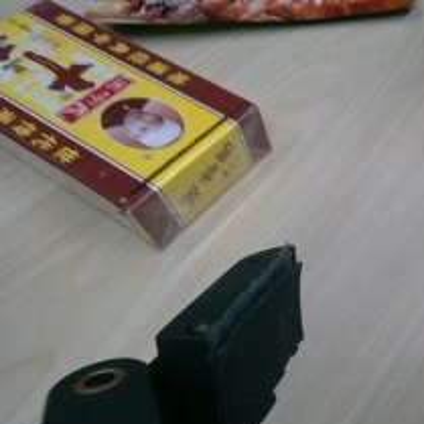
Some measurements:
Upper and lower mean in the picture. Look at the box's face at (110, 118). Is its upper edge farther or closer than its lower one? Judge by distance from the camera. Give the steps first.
Normal (right, down, forward): x=-0.32, y=-0.58, z=-0.75
Result: farther
